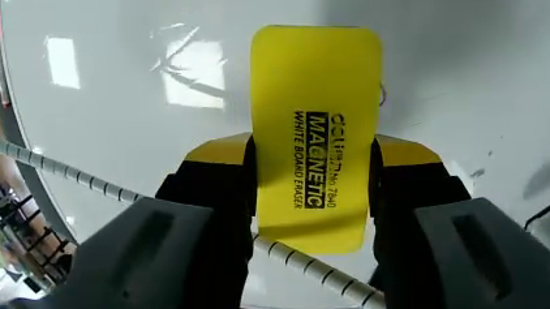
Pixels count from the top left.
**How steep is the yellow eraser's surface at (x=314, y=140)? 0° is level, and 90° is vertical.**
7 deg.

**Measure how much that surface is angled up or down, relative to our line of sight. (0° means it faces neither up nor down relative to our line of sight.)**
Down by 23 deg.

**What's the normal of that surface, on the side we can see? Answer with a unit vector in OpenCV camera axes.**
x=-0.14, y=0.44, z=-0.89

